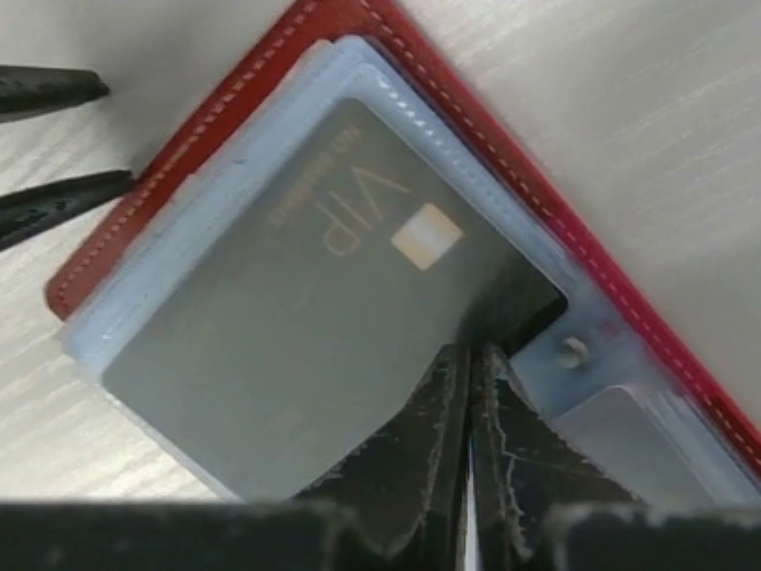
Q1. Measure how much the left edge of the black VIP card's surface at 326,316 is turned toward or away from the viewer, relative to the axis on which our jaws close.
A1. 11° away

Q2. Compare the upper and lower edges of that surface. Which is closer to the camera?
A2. upper

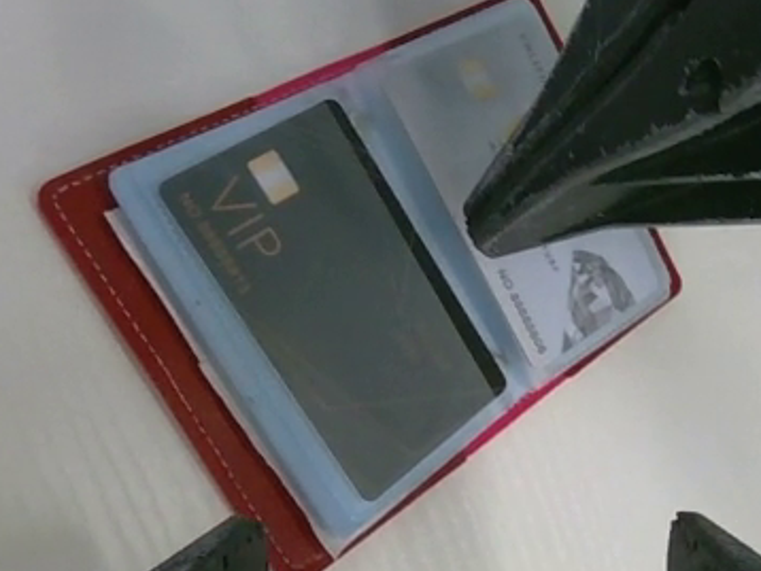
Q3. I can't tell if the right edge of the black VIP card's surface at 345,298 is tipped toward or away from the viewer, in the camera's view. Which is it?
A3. away

